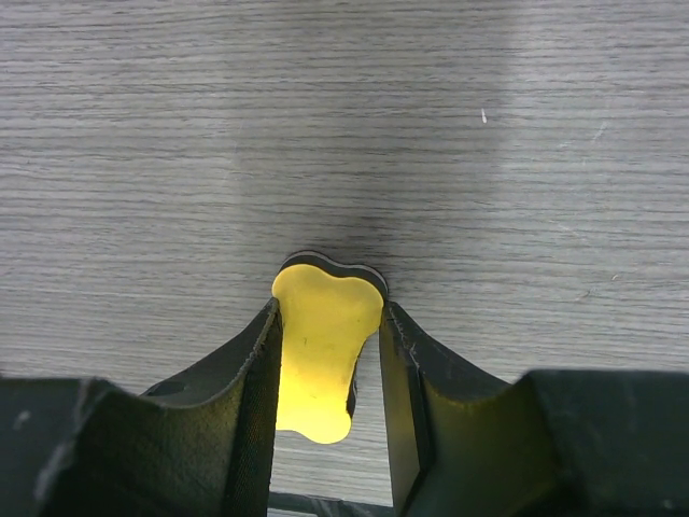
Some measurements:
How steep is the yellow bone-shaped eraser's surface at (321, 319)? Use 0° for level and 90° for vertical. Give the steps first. Normal (right, down, forward): x=-0.11, y=0.23, z=-0.97
Up: x=-0.14, y=0.38, z=-0.92
Result: 9°
